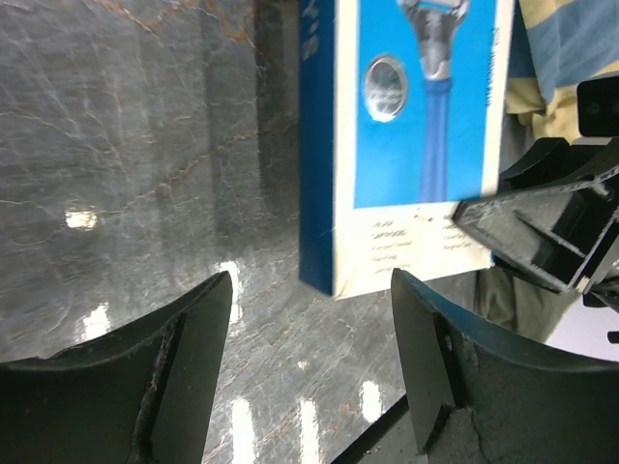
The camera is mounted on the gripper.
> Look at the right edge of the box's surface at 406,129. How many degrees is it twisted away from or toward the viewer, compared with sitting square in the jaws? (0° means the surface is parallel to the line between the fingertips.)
29 degrees away
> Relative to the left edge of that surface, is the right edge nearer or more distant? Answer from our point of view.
more distant
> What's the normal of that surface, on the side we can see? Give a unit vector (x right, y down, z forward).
x=0.47, y=0.15, z=-0.87
